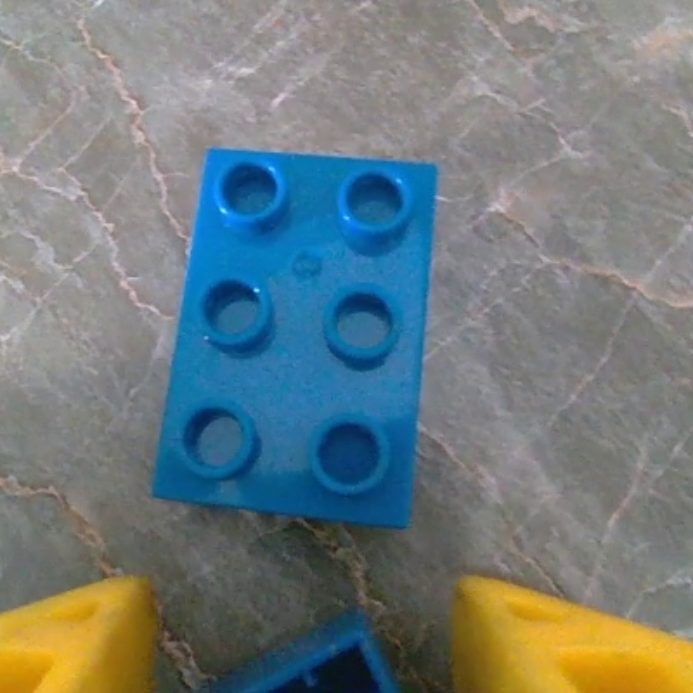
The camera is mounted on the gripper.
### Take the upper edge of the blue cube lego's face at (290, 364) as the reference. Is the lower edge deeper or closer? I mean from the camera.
Closer

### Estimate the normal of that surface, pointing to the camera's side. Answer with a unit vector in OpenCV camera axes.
x=-0.01, y=-0.23, z=-0.97

